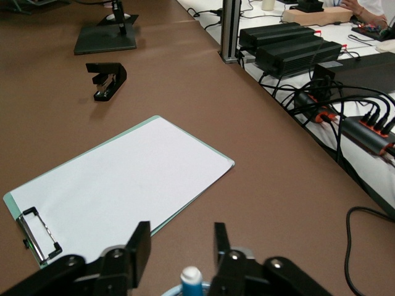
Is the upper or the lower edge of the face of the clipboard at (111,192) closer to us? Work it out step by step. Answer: Normal (right, down, forward): x=-0.01, y=-0.75, z=-0.66
Result: the lower edge
